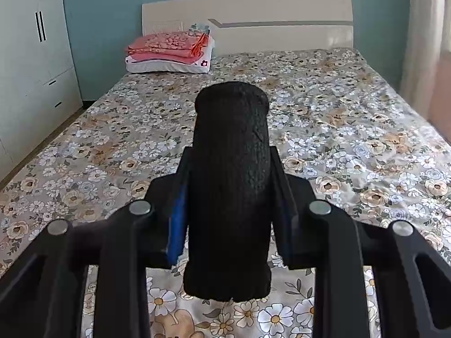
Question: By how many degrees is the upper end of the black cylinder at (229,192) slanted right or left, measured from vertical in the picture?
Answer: 0 degrees

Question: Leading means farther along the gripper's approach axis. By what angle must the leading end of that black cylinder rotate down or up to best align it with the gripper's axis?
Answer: turn it down by 44 degrees

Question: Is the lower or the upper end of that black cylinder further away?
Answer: upper

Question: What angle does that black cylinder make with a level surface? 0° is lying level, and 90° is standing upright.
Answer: 39 degrees

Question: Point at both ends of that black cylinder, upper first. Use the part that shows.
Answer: (230,81) and (228,301)

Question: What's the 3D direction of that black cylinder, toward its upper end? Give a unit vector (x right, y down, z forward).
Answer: x=0.02, y=-0.97, z=0.23

